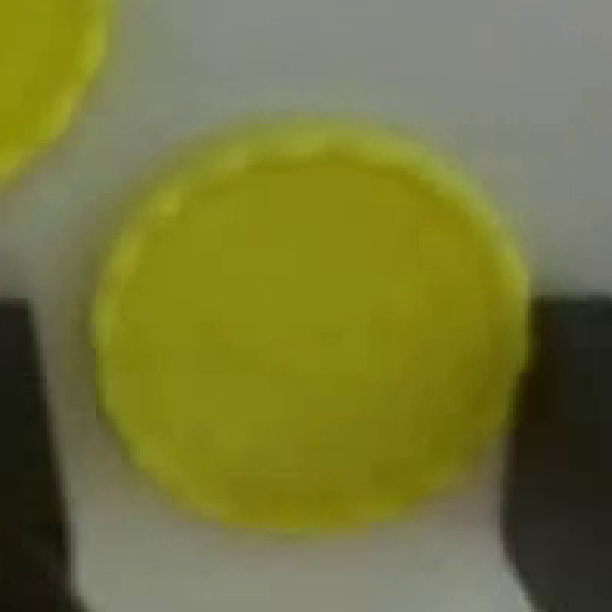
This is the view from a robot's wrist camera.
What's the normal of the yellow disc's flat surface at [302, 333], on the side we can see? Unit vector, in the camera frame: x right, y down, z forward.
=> (0.17, 0.35, -0.92)
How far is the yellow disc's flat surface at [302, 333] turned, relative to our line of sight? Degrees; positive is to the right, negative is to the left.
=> 10
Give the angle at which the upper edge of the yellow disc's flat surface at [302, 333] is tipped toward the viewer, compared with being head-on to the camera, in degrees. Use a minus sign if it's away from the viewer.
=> 22
